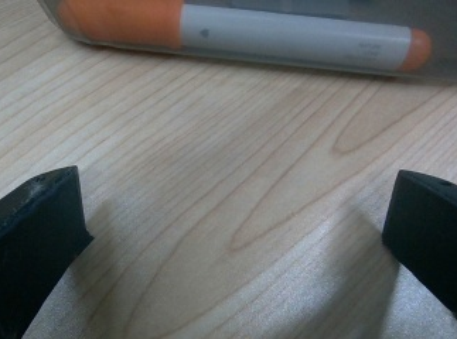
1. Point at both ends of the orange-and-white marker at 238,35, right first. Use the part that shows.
432,50 and 58,22
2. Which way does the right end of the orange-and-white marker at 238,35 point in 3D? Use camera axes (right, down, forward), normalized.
(1.00, 0.10, 0.02)
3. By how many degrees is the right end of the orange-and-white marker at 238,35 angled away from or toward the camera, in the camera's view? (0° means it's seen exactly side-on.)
1 deg away
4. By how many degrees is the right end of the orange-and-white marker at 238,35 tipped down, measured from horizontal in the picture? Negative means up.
4
